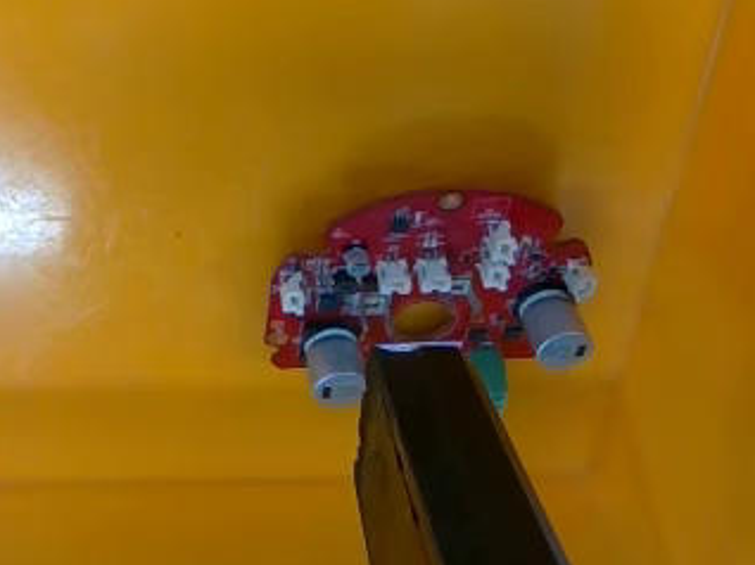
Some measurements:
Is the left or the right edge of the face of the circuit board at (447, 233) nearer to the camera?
left
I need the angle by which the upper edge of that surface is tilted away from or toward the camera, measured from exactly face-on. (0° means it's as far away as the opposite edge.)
45° toward
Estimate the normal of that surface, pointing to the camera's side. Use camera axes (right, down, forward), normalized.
(0.21, 0.72, -0.67)
